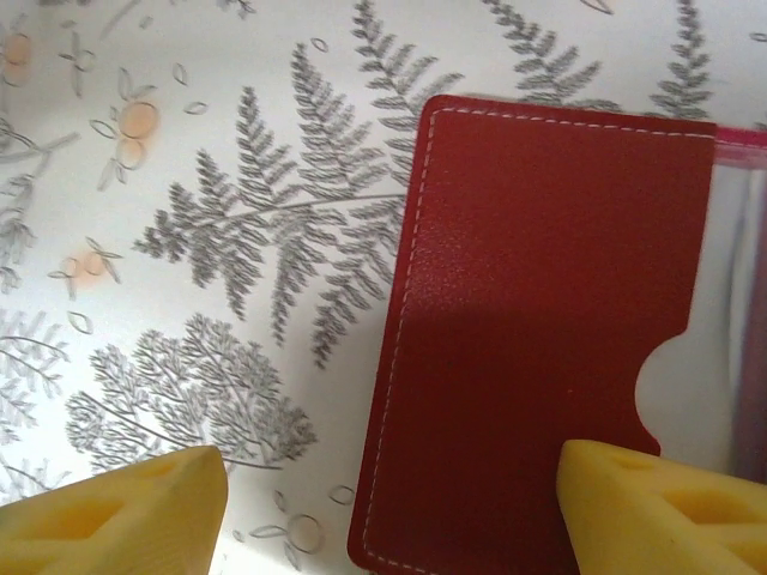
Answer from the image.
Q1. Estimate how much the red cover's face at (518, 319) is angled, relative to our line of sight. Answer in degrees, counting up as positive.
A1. 0

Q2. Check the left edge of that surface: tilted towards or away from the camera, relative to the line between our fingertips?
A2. Away.

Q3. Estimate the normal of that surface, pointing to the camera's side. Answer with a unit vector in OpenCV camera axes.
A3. [-0.27, -0.06, -0.96]

